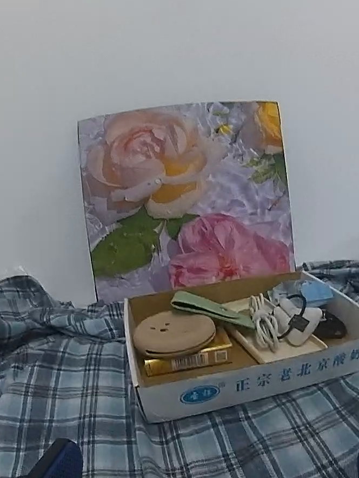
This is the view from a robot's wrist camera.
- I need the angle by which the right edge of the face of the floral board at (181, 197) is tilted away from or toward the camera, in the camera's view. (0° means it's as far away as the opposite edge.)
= 2° away
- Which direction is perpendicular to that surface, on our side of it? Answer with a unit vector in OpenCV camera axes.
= (0.03, -0.01, -1.00)
